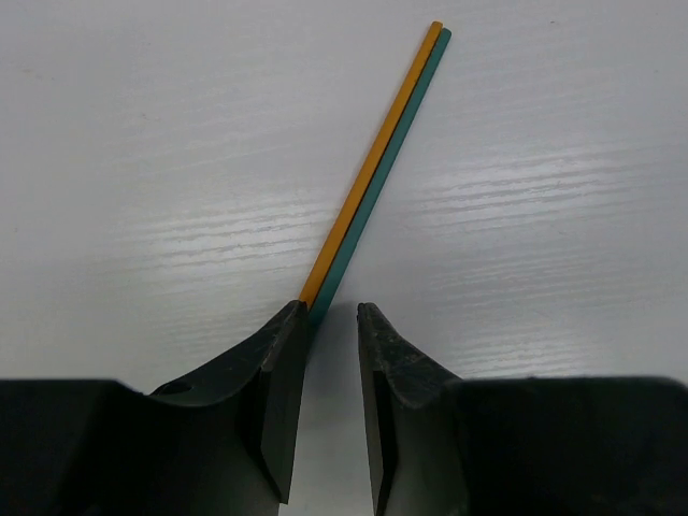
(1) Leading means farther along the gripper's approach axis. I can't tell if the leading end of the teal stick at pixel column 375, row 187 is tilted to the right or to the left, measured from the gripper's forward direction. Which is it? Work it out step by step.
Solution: Ends: upper column 448, row 29; lower column 311, row 325
Axis, lower to upper (right, down, forward): x=0.42, y=-0.91, z=-0.02
Fingers: x=0.00, y=-0.77, z=0.64
Result: Right
